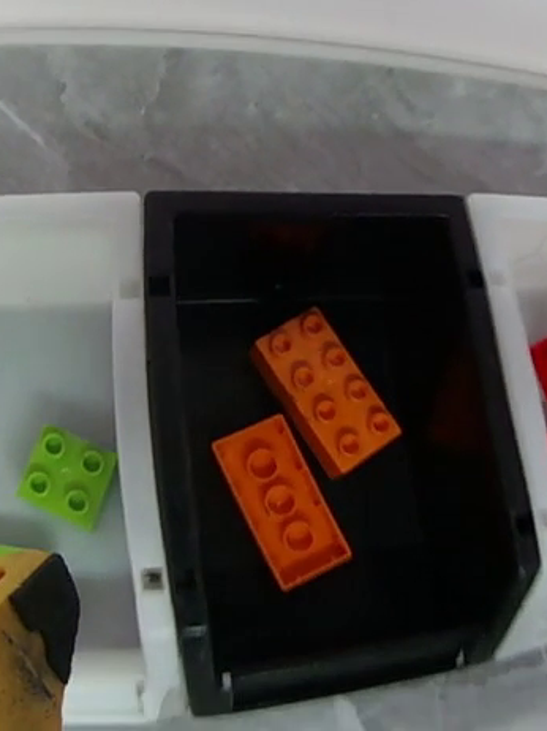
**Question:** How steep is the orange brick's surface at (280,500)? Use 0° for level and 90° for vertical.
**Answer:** 3°

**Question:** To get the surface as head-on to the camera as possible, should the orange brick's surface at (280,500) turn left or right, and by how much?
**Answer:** Turn it 12° left

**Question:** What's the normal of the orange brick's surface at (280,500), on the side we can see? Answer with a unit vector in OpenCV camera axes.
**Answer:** x=0.20, y=-0.23, z=-0.95

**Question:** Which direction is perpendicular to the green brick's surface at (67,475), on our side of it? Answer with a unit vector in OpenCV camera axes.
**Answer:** x=0.15, y=-0.27, z=-0.95

